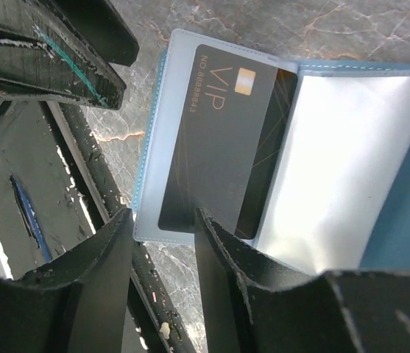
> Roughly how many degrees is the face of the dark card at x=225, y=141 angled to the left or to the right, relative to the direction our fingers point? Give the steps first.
Normal (right, down, forward): (0.33, 0.19, -0.92)
Fingers: (-0.08, -0.77, 0.63)
Result: 17 degrees right
